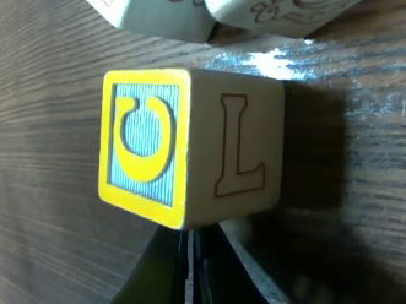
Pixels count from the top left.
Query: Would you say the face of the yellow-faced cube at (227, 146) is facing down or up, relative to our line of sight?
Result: down
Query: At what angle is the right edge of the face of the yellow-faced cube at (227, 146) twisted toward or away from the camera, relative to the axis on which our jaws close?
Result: 43 deg away from the camera
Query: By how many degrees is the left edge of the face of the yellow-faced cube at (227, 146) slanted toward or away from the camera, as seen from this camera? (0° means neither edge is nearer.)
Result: 48 deg toward the camera
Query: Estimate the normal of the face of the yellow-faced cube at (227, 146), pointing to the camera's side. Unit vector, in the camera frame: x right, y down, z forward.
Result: x=0.70, y=0.12, z=-0.70
